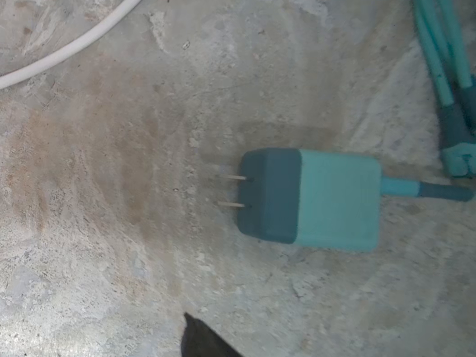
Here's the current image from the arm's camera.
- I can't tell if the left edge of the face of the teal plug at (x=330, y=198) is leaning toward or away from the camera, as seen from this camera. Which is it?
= toward the camera
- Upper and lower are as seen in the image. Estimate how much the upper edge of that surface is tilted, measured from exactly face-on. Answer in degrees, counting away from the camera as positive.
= -2
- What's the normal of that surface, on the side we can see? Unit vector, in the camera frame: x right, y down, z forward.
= (0.42, -0.01, -0.91)
